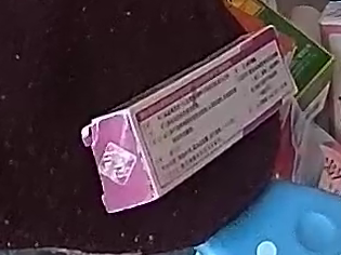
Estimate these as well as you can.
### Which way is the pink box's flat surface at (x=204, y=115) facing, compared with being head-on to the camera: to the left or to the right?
right

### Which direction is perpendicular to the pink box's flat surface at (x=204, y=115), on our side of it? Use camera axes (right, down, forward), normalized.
[0.78, -0.13, -0.62]

